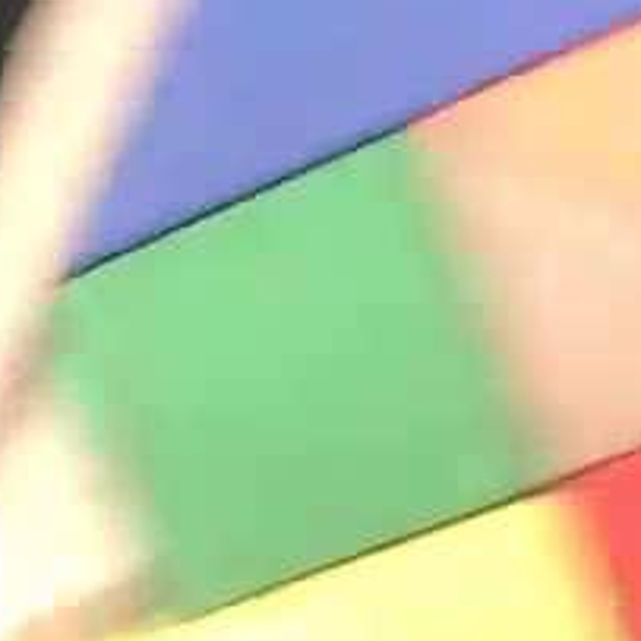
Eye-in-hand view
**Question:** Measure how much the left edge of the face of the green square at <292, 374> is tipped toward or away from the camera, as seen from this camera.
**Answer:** 6 deg toward

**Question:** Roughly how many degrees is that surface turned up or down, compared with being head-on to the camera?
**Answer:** 3 deg down

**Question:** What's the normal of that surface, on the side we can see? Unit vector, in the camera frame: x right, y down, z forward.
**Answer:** [0.13, 0.02, -0.99]

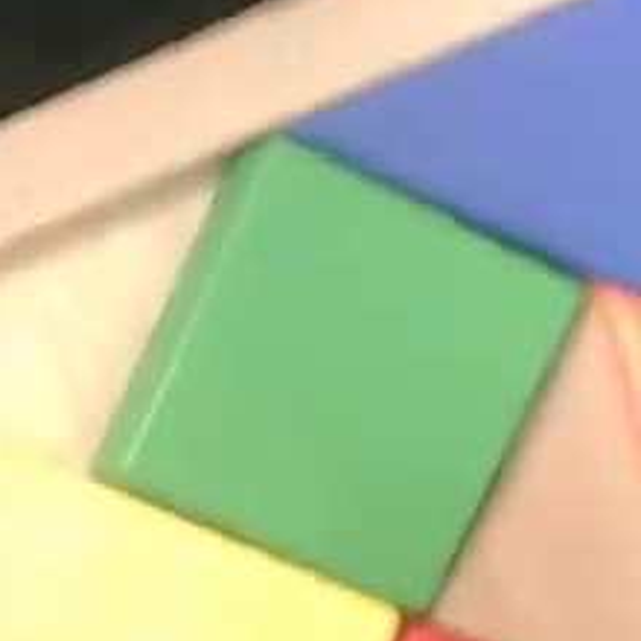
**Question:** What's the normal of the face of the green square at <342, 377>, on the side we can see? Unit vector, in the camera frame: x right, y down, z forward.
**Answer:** [0.46, 0.05, -0.89]

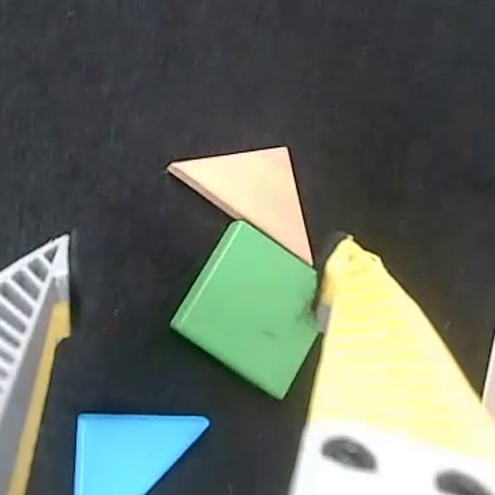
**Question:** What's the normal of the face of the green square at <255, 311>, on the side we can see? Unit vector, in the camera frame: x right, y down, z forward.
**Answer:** [0.33, 0.02, -0.94]

